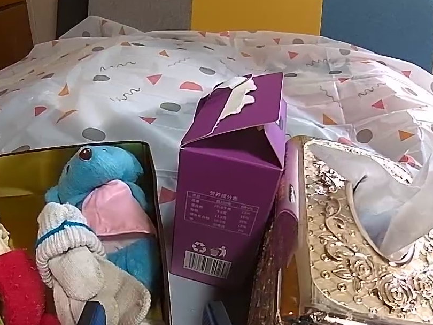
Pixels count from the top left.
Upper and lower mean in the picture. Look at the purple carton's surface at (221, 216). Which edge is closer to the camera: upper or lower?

The upper edge.

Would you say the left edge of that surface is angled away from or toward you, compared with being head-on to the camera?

Away from me.

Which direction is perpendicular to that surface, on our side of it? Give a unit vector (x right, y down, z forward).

(-0.16, 0.52, -0.84)

